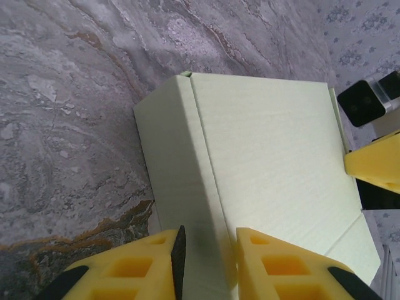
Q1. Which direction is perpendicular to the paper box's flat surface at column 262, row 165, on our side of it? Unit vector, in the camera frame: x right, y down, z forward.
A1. [0.65, -0.18, -0.74]

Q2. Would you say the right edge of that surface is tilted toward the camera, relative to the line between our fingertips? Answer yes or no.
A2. No

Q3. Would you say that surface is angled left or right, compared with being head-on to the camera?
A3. Right

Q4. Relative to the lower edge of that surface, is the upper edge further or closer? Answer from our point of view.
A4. Further

